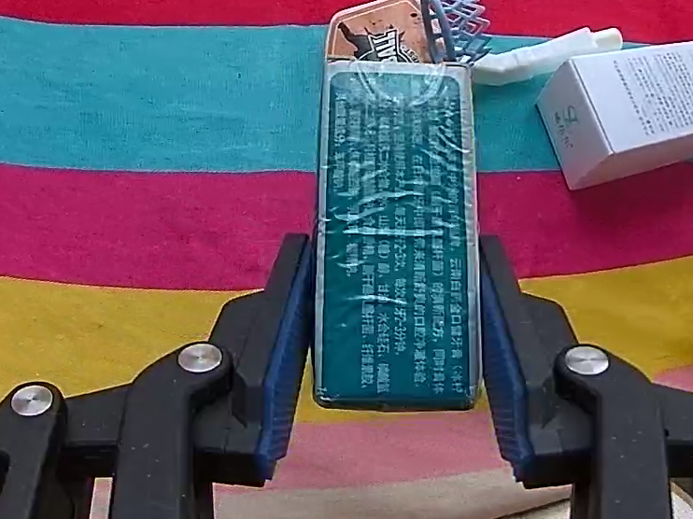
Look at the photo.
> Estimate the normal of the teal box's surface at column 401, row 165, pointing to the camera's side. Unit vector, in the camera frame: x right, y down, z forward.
[-0.02, -0.13, -0.99]
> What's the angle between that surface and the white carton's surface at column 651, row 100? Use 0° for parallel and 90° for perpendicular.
10 degrees.
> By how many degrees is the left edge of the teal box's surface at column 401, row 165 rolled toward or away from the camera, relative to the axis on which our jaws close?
2 degrees toward.
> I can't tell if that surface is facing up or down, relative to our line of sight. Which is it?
Up.
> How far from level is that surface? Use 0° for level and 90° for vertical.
11 degrees.
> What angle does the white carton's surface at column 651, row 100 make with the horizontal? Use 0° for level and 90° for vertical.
1 degree.
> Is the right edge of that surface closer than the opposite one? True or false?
False.
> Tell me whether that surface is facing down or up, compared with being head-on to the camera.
Up.
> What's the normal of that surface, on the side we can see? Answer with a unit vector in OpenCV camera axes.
[0.11, -0.23, -0.97]
